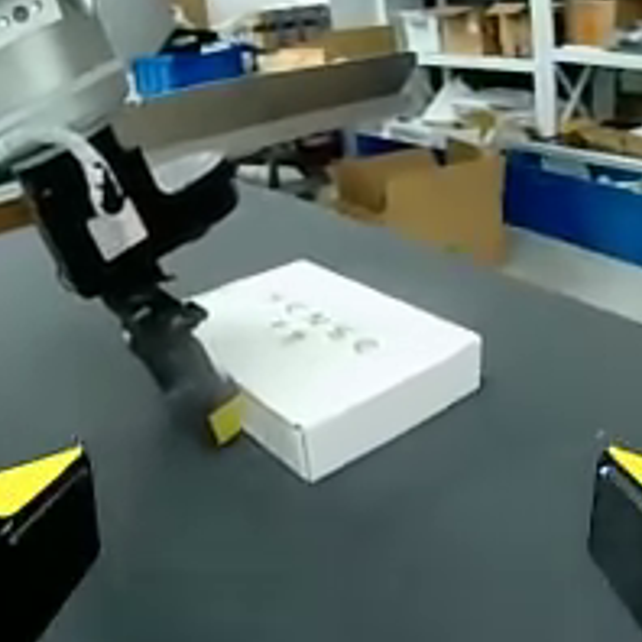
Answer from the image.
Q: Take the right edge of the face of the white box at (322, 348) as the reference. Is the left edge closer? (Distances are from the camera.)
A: no
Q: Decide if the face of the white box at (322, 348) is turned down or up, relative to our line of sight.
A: up
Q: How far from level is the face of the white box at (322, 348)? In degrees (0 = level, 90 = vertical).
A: 0 deg
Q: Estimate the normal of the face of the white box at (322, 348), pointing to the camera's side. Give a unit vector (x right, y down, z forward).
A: (-0.12, -0.88, -0.46)
